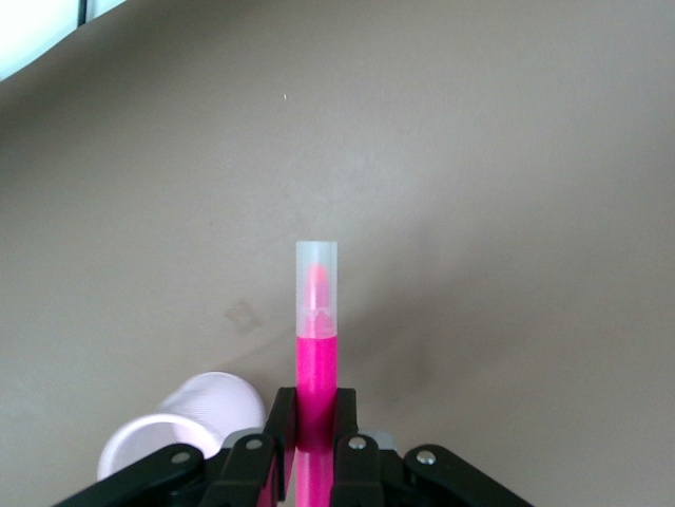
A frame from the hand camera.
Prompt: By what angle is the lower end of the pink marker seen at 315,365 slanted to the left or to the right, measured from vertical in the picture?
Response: 0°.

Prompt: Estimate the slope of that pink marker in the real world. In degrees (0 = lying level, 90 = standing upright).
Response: 12°.

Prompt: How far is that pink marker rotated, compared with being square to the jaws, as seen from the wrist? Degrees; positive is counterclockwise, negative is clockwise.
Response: -1

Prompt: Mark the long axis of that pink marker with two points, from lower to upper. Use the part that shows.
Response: 315,506 and 315,242

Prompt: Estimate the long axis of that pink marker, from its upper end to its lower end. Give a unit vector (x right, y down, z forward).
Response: (0.01, 0.99, -0.14)

